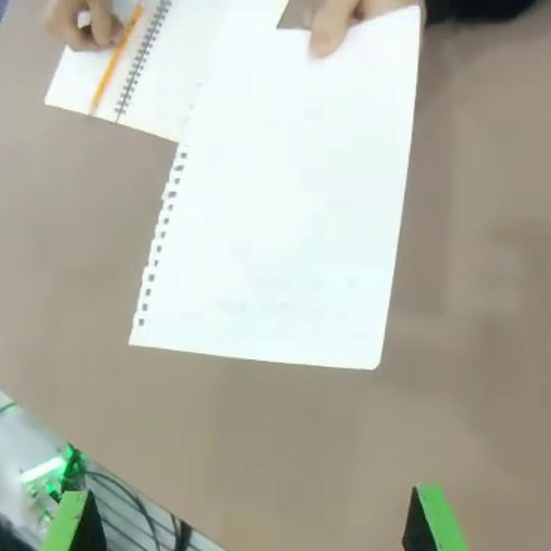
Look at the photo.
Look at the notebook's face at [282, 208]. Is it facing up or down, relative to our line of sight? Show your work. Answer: Normal (right, down, forward): (-0.40, -0.36, -0.84)
Result: Up.
